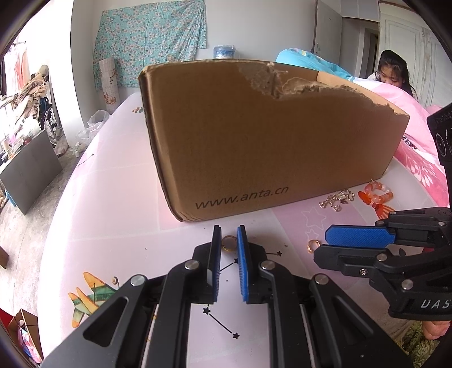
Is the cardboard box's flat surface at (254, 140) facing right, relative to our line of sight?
yes

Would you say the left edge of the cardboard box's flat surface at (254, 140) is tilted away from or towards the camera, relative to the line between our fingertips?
towards the camera

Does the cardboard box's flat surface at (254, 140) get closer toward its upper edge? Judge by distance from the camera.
yes

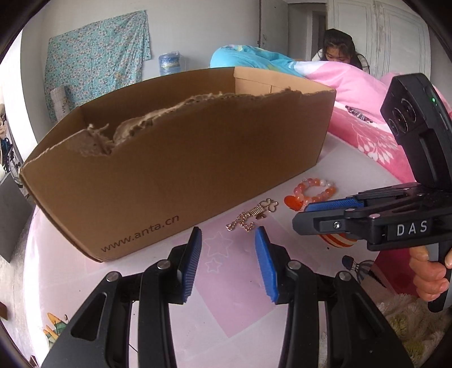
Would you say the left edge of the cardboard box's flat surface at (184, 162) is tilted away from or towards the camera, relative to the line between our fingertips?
towards the camera

